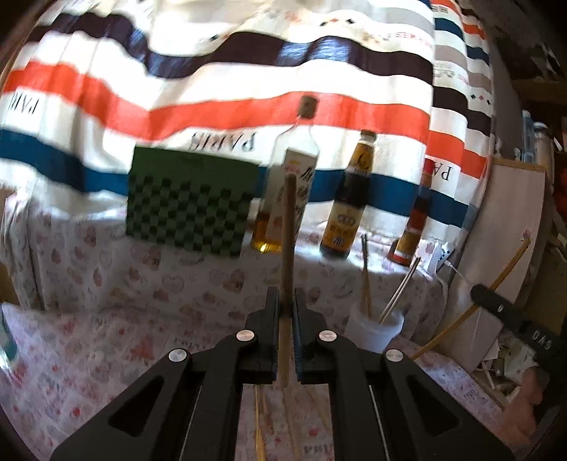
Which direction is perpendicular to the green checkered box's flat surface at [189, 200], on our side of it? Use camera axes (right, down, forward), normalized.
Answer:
[0.19, 0.33, -0.93]
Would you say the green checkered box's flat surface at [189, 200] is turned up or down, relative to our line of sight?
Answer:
Down
